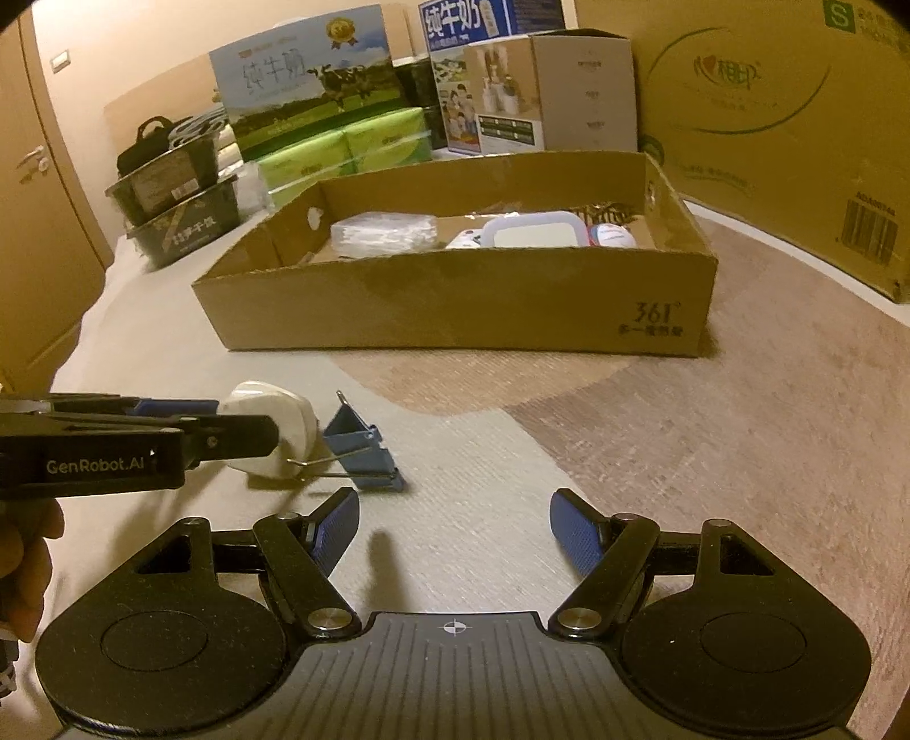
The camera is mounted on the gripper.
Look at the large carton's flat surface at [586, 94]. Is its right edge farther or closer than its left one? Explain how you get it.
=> Normal (right, down, forward): x=0.42, y=0.54, z=-0.73
Result: Farther.
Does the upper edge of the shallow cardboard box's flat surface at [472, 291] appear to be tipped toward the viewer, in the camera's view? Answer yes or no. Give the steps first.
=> Normal (right, down, forward): x=-0.21, y=0.69, z=-0.69
Result: Yes.
